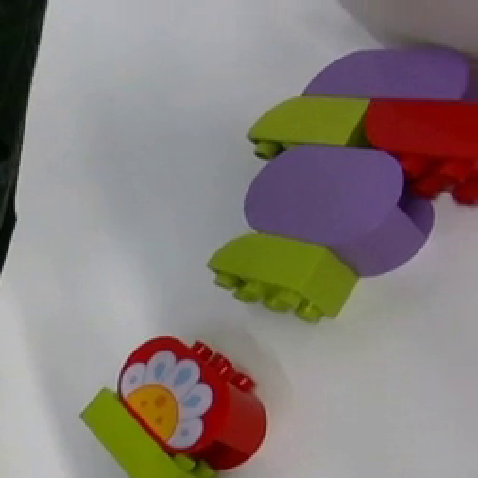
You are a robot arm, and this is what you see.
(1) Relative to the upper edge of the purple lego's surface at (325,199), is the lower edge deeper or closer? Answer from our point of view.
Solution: Closer
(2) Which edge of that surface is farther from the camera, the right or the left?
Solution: Left
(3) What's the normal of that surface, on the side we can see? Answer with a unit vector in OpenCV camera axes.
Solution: (-0.49, -0.43, -0.76)
